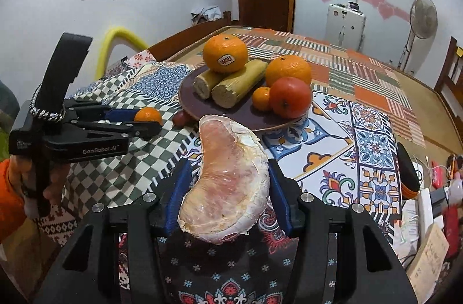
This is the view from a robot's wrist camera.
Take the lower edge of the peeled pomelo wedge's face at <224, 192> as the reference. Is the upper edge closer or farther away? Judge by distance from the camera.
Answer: Farther away.
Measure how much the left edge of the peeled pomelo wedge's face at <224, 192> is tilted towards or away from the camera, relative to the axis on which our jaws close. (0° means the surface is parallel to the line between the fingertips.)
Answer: Away from the camera by 6 deg.
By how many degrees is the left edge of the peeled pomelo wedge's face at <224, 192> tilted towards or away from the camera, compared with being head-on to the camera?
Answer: Away from the camera by 7 deg.
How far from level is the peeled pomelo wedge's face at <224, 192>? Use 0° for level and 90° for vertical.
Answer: 4 deg.
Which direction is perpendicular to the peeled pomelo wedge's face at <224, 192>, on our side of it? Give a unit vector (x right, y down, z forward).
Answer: (-0.08, -0.63, -0.77)
